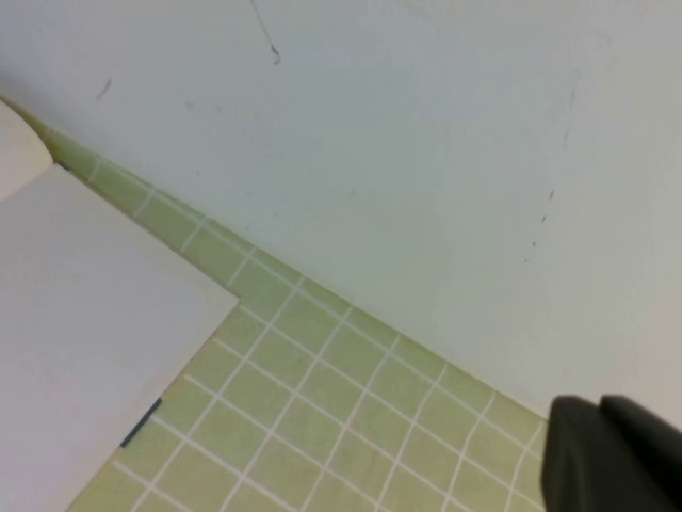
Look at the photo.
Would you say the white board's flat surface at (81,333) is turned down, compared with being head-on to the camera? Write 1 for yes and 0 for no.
0
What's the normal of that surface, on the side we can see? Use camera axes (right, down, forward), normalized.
x=0.39, y=-0.53, z=-0.75
